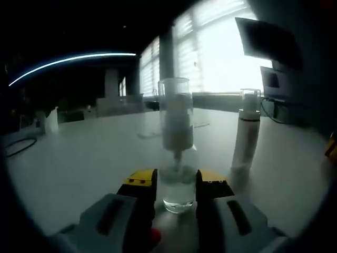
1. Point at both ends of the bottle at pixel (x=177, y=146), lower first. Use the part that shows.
(x=178, y=213) and (x=174, y=78)
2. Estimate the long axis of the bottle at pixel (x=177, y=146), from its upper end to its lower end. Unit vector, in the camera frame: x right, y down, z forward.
x=0.04, y=0.99, z=0.16
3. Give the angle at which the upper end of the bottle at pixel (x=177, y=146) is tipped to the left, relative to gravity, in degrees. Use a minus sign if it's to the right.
0
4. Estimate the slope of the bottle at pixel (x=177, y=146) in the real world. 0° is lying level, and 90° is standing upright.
85 degrees
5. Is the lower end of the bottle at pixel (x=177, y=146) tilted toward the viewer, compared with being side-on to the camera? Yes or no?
no
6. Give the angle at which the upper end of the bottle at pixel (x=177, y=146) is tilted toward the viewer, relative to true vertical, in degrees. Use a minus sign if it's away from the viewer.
-5
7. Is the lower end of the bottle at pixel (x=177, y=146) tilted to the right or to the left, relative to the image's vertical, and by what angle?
right by 2 degrees
